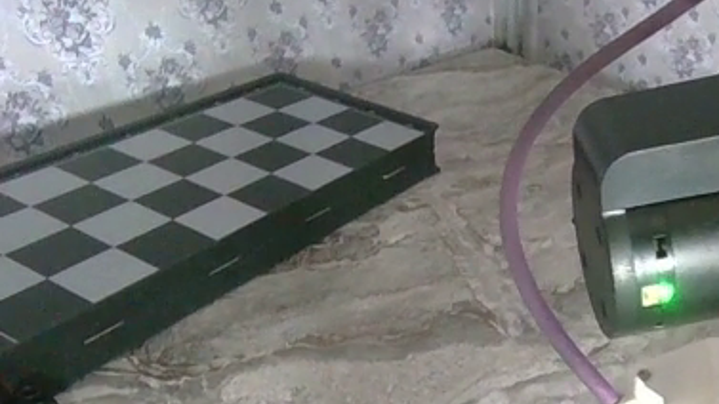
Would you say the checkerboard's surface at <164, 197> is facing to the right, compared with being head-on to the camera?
No.
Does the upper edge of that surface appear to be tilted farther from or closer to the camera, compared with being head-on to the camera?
Farther.
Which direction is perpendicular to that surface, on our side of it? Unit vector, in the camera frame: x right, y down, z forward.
x=-0.08, y=-0.87, z=-0.49
